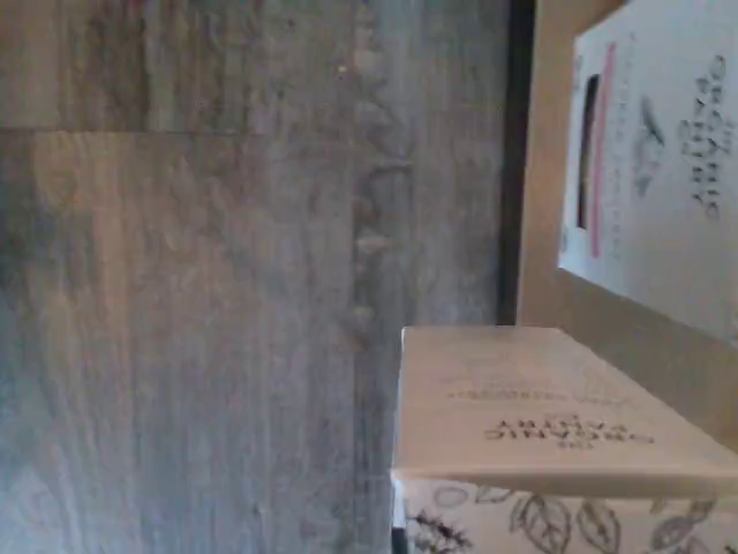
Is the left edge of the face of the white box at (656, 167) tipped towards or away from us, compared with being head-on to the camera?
away
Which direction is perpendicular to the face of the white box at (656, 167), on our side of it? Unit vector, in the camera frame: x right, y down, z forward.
x=-1.00, y=0.01, z=-0.01
